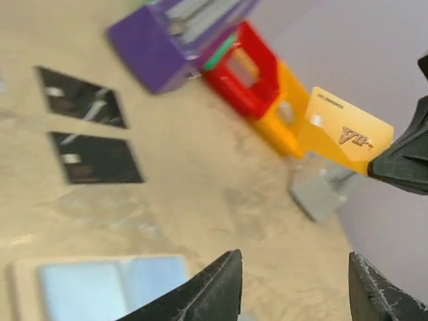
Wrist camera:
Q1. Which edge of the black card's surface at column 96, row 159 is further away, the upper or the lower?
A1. Upper

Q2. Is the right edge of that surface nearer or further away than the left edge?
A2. Further away

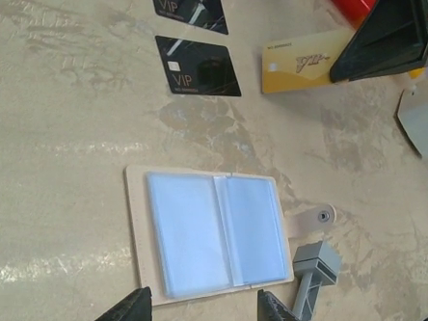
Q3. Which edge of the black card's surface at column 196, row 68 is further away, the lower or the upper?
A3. Upper

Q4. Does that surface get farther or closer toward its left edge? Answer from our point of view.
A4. Closer

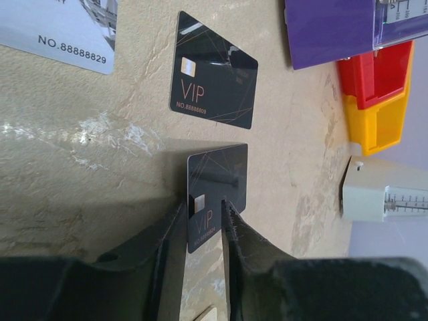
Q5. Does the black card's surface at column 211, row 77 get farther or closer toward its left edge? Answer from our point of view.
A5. Closer

